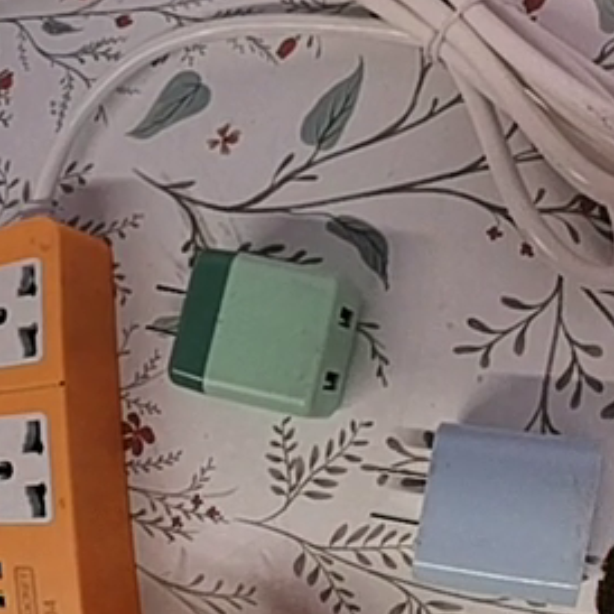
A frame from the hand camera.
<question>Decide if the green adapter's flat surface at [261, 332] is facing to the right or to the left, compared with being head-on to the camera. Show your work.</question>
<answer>Normal (right, down, forward): x=-0.31, y=-0.15, z=-0.94
Result: left</answer>
